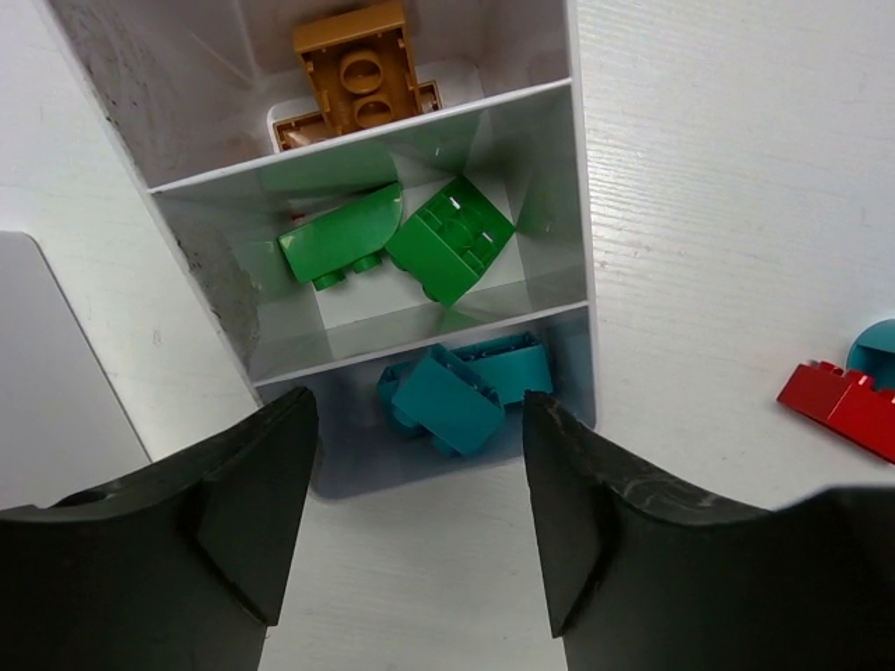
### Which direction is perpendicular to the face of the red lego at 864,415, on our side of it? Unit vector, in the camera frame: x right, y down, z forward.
[-0.02, 0.17, -0.99]

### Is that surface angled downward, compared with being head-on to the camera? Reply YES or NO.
YES

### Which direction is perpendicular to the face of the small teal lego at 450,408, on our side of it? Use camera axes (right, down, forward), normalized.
[0.02, 0.17, -0.99]

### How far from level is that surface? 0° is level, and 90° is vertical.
1°.

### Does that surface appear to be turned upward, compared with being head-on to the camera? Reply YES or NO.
NO

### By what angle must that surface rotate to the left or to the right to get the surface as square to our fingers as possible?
Turn it left by 1°.

